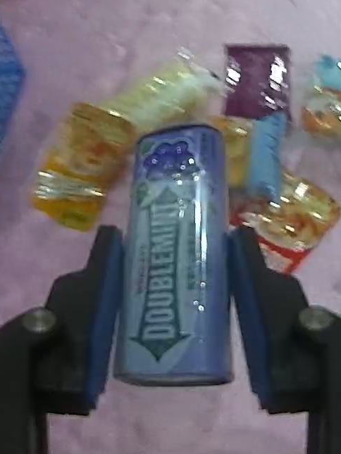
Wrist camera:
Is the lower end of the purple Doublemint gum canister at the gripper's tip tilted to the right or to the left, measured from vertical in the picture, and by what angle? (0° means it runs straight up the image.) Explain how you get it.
Ends: lower (166, 387); upper (185, 123)
Result: left by 4 deg

